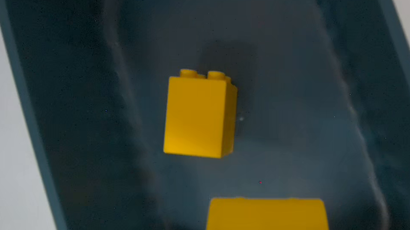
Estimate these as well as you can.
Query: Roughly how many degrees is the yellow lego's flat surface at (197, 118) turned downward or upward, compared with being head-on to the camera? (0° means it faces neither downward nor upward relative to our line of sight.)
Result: 0°.
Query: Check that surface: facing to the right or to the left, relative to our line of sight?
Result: To the left.
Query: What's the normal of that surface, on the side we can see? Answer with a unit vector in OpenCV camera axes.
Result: x=-0.30, y=-0.02, z=-0.95
